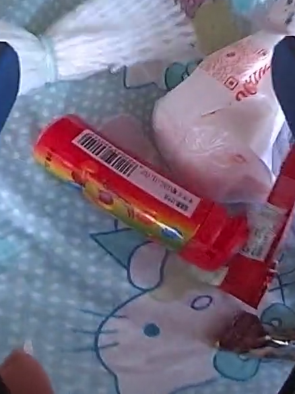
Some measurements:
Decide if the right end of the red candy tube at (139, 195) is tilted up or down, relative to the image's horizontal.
down

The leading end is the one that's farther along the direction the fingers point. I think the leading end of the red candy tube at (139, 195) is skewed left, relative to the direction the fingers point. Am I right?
yes

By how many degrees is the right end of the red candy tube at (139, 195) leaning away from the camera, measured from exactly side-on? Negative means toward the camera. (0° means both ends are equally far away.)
-5

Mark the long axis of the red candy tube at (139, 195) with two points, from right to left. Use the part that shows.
(239, 252) and (44, 129)

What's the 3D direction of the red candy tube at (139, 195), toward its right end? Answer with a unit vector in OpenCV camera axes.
(0.83, 0.56, -0.06)

